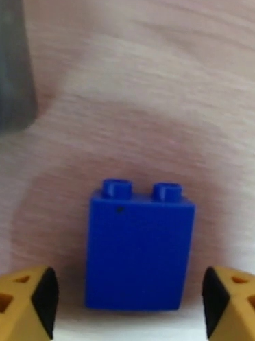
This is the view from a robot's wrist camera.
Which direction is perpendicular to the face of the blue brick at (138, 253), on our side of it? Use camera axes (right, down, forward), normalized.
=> (0.03, 0.11, -0.99)
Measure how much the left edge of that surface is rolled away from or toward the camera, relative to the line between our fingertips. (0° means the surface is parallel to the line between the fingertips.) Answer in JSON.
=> {"direction": "toward", "degrees": 1}
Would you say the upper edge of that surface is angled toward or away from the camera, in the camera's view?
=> Toward.
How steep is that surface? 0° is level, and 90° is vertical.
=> 2°.
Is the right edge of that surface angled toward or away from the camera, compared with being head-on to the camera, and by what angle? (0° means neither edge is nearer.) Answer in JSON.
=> {"direction": "away", "degrees": 4}
